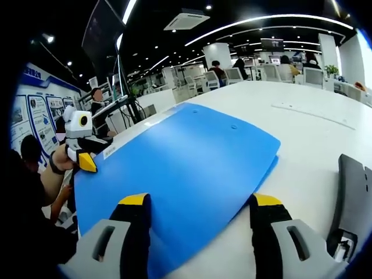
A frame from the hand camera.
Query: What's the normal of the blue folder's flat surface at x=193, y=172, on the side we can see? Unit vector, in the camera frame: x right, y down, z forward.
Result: x=-0.19, y=-0.71, z=-0.68
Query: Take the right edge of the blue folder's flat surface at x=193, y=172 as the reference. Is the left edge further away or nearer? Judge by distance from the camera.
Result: further away
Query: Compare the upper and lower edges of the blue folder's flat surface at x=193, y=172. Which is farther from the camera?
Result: the upper edge
